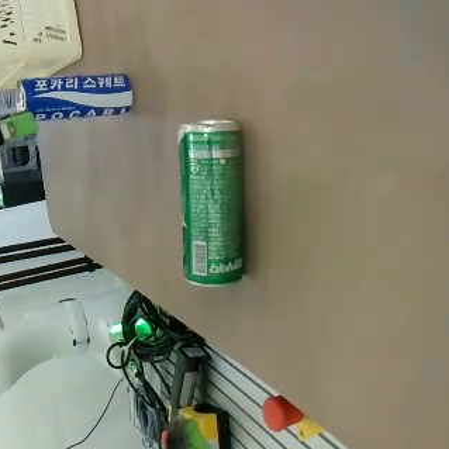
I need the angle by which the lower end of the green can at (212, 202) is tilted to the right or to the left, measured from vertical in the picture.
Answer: Right by 2°
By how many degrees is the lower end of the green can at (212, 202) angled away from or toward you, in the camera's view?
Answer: Away by 11°
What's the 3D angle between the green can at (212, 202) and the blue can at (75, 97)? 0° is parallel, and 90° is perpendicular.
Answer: 89°
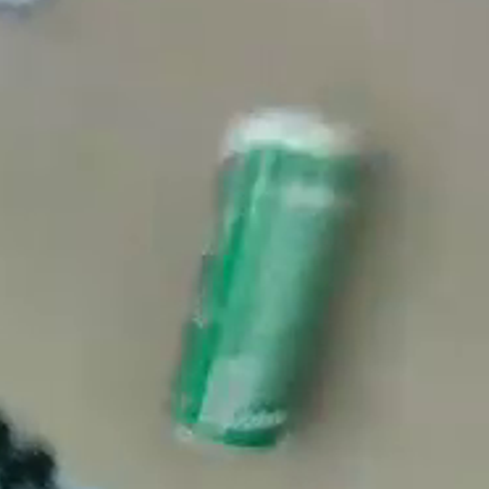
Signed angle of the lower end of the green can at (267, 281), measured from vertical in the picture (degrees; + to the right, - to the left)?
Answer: -14
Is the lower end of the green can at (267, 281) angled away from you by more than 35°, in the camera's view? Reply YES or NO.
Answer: NO
